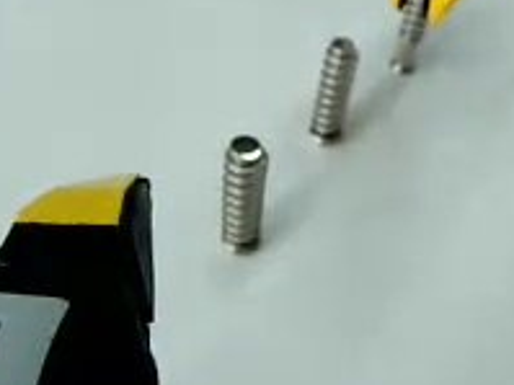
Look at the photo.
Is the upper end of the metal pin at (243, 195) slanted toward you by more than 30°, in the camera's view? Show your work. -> Ends: upper (248, 137); lower (240, 252)
Axis, lower to upper (right, down, forward): x=0.08, y=-0.64, z=-0.76
Result: yes
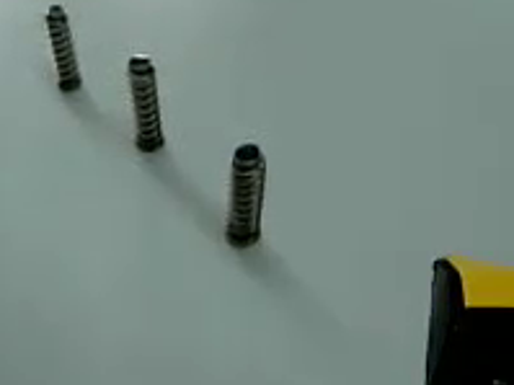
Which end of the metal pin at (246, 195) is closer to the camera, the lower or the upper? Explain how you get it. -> Ends: lower (242, 244); upper (250, 145)
Axis, upper to lower (right, down, forward): x=-0.05, y=0.66, z=0.75
Result: the upper end
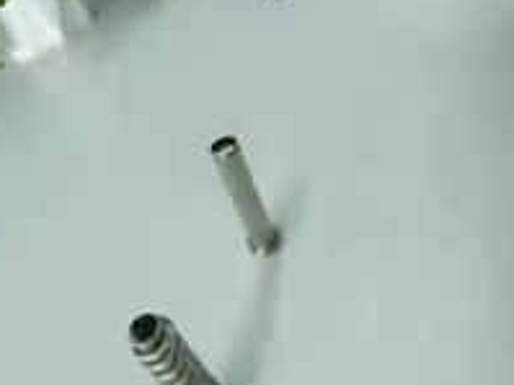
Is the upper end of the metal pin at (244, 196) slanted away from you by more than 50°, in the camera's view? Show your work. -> Ends: upper (219, 138); lower (270, 253)
Axis, lower to upper (right, down, forward): x=-0.30, y=-0.70, z=-0.65
Result: no
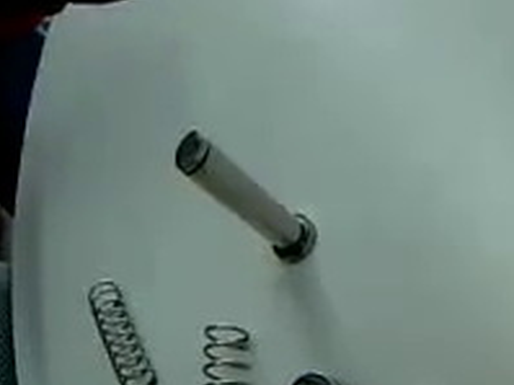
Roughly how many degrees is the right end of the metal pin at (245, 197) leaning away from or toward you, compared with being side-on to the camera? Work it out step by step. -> Ends: right (312, 250); left (180, 141)
Axis, left to right (right, down, forward): x=0.56, y=0.45, z=0.70
Result: 45° away from me
